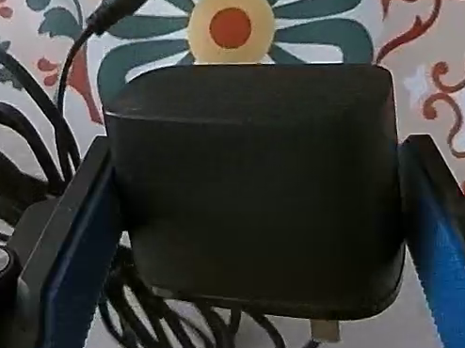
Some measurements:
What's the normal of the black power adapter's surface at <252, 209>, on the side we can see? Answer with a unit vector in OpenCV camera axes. x=-0.29, y=0.41, z=-0.86
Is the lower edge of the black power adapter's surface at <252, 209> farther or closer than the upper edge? farther
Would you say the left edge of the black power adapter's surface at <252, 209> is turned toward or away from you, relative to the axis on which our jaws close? away from me
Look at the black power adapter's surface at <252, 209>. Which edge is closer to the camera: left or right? the right edge
